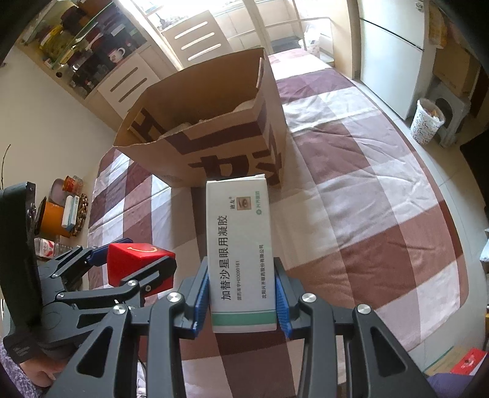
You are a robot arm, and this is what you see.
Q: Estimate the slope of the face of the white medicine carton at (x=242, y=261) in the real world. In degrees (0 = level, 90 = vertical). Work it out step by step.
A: Normal (right, down, forward): x=-0.04, y=-0.29, z=-0.96
Up: x=-0.32, y=-0.37, z=-0.87
Result: 17 degrees
